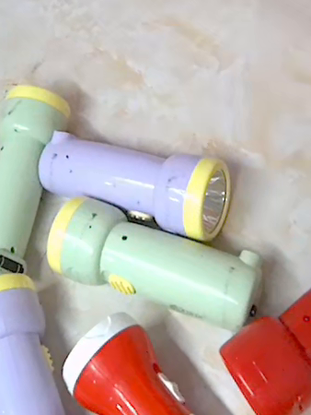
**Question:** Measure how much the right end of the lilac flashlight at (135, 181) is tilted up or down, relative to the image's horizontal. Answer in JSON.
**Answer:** {"direction": "down", "degrees": 16}

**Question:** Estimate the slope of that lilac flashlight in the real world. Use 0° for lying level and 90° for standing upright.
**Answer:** 5 deg.

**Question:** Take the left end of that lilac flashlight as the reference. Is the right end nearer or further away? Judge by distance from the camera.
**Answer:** Nearer.

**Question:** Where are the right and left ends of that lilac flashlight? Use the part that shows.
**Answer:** (229, 208) and (41, 155)

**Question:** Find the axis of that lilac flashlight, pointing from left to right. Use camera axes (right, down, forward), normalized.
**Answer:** x=0.84, y=0.23, z=-0.48

